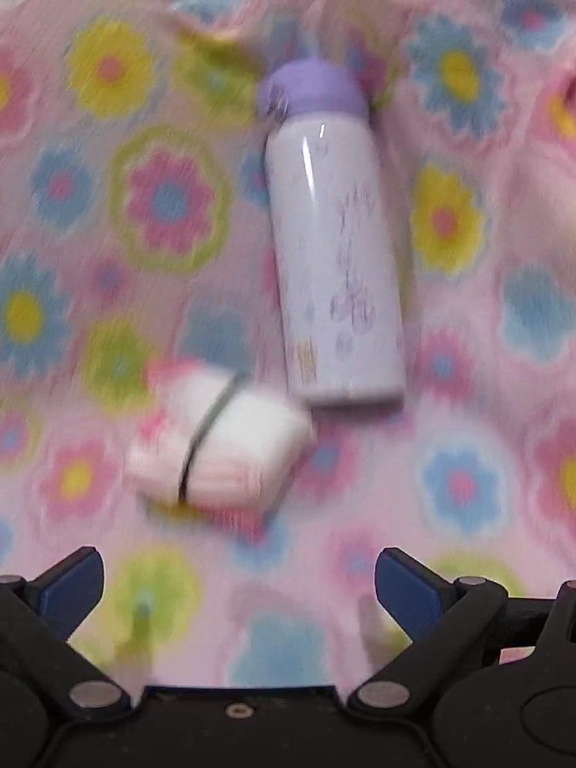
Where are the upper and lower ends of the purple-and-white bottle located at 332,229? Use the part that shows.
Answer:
302,60 and 351,403
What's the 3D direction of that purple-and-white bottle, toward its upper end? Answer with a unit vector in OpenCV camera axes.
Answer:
x=-0.09, y=-1.00, z=0.02
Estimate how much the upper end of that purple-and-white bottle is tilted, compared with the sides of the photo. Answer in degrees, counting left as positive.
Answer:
8
